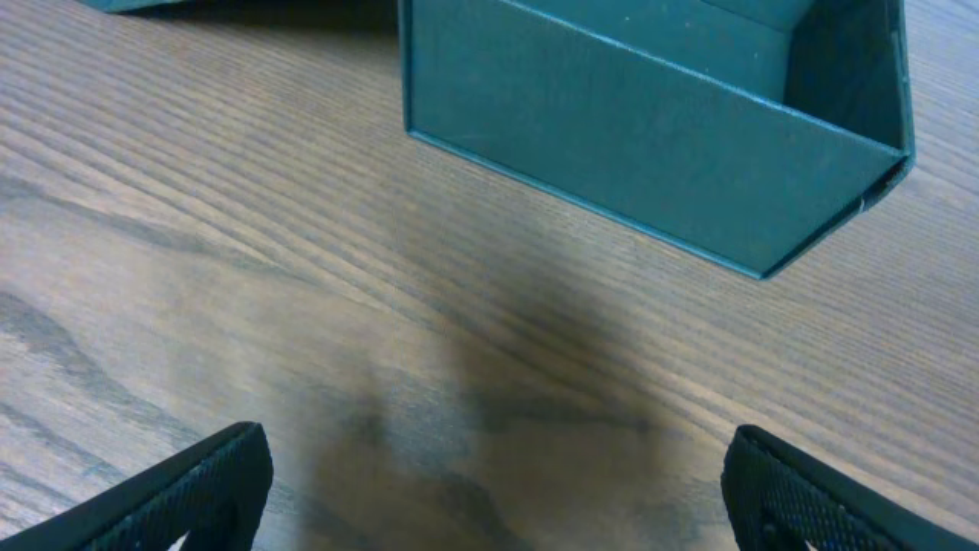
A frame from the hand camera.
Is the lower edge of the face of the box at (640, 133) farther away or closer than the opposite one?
farther away
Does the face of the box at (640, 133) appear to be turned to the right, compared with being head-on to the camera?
no
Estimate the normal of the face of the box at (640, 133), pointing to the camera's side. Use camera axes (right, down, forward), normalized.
x=-0.37, y=0.81, z=-0.45
